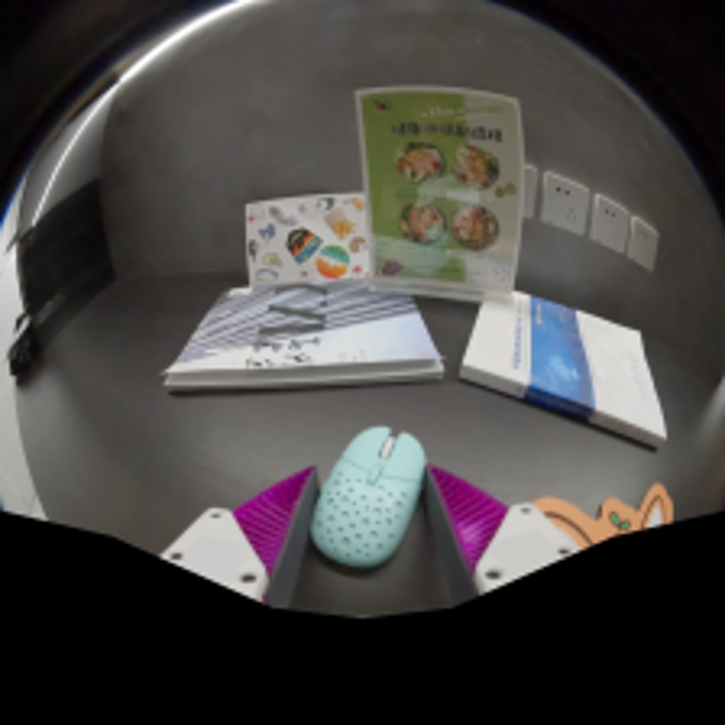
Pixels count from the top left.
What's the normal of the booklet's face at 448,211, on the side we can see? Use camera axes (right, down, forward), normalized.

(-0.26, 0.60, -0.75)

